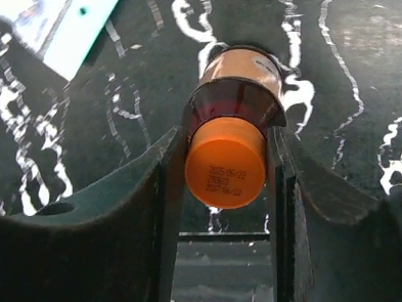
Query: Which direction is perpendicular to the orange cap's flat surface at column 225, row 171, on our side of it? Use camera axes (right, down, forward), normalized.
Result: (-0.17, 0.43, -0.89)
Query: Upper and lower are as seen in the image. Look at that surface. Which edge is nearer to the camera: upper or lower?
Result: The upper edge.
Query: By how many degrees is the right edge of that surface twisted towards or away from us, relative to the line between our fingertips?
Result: 5 deg towards us.
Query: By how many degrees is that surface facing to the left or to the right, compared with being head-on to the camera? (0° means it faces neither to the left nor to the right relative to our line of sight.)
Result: 7 deg to the left.
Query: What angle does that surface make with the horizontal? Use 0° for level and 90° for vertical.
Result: 5 deg.
